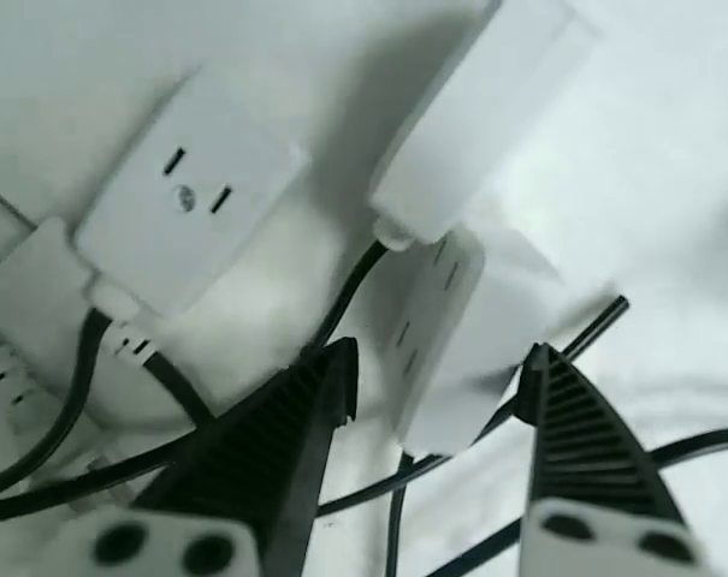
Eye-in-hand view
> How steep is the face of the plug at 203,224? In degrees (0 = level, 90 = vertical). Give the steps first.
Normal (right, down, forward): [-0.09, 0.22, -0.97]
Up: [-0.04, 0.29, -0.96]
Result: 5°
